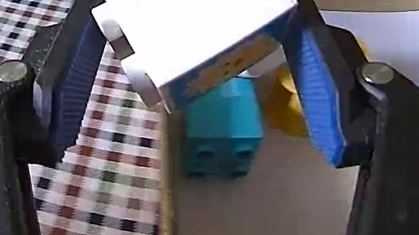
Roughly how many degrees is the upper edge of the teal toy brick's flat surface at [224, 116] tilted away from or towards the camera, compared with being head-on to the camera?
40 degrees away
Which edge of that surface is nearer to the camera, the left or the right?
left
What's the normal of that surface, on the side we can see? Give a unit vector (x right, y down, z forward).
x=0.12, y=-0.64, z=-0.76
